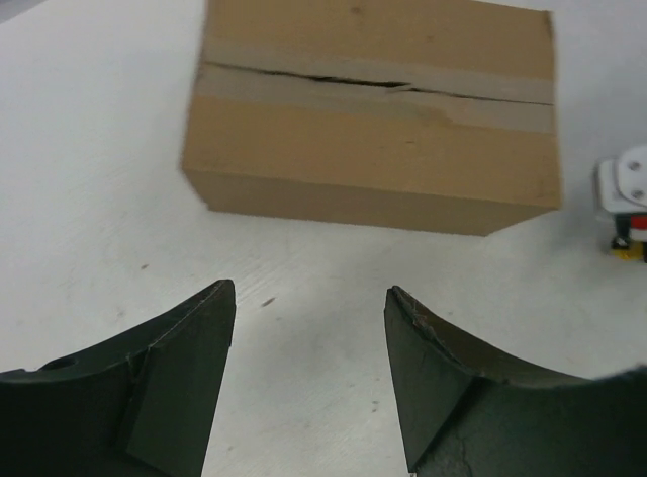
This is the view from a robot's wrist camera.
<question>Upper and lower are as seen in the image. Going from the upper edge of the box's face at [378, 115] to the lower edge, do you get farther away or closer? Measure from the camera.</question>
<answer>Closer.</answer>
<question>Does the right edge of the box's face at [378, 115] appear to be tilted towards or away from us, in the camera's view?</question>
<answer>Away from us.</answer>
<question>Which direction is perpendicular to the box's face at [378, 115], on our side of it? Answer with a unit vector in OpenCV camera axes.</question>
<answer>(0.12, -0.17, -0.98)</answer>
